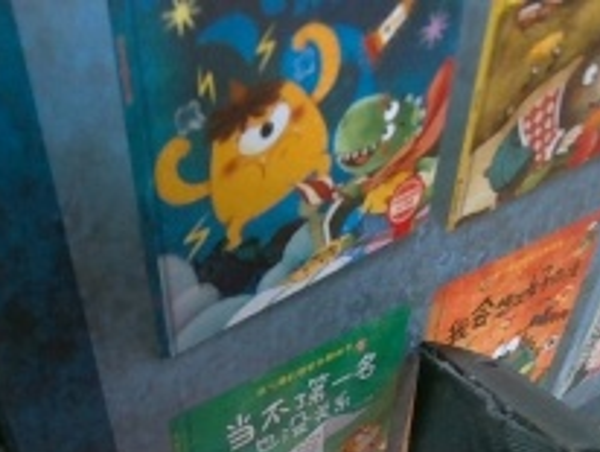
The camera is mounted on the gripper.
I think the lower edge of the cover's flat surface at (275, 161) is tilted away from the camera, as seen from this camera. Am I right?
yes
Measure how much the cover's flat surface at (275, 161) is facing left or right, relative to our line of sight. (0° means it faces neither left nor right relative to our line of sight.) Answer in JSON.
{"direction": "right", "degrees": 36}
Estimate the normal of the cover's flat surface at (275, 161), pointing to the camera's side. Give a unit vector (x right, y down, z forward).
x=0.59, y=0.33, z=-0.74
